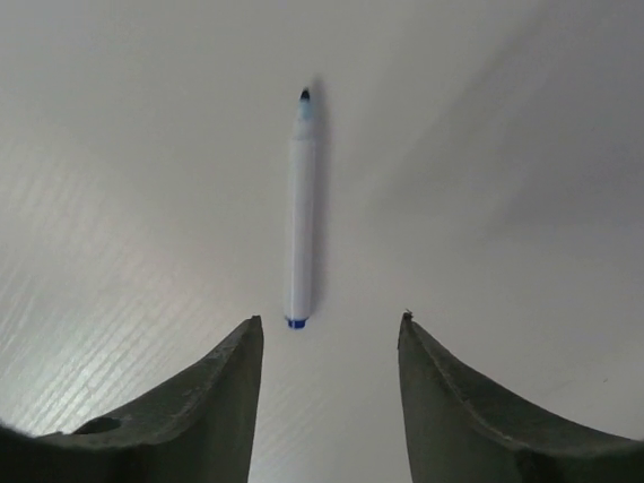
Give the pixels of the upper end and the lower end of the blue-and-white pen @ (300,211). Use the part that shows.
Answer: (305,88) and (296,328)
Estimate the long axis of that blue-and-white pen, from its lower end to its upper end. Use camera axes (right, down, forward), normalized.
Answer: [0.05, -0.94, -0.33]
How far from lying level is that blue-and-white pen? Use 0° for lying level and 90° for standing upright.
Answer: 0°
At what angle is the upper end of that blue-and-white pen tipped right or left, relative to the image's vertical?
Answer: right by 2°
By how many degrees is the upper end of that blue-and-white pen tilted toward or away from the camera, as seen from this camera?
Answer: toward the camera by 17°
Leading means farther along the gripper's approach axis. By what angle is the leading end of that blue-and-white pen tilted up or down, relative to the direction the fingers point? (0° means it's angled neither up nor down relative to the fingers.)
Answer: up by 61°
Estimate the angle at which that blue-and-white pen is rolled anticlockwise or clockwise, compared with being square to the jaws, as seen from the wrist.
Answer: clockwise by 4°
